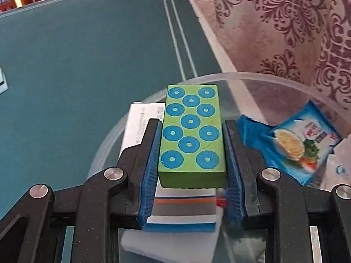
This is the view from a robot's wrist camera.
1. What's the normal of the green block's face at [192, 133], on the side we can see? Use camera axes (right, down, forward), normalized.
[-0.07, -0.50, -0.86]
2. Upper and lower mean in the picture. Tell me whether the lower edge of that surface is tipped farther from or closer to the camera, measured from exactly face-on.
Closer.
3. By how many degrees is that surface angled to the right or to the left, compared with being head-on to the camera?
Left by 2 degrees.
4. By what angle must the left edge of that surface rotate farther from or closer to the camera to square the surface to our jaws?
Turn it closer to the camera by 2 degrees.
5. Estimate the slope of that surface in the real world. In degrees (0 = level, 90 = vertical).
7 degrees.
